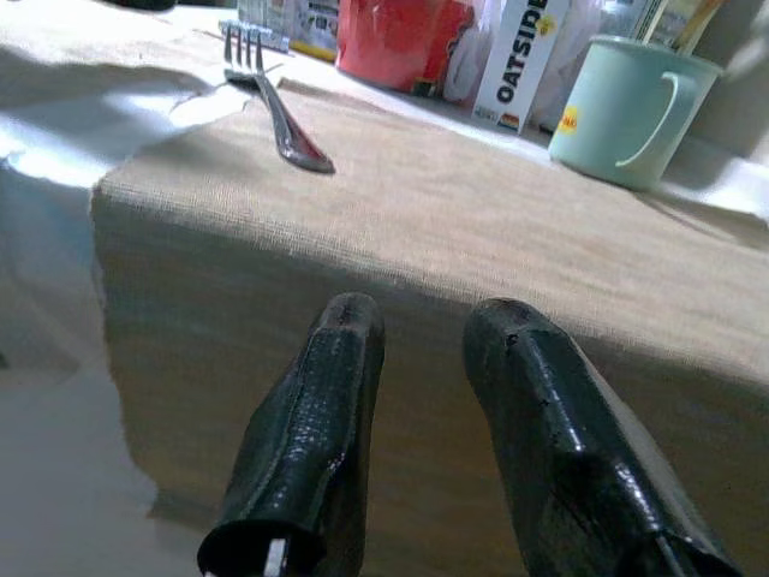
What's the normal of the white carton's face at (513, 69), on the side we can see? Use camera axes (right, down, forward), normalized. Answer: (-0.44, 0.48, -0.76)
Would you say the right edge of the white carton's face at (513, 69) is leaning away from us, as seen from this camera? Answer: no
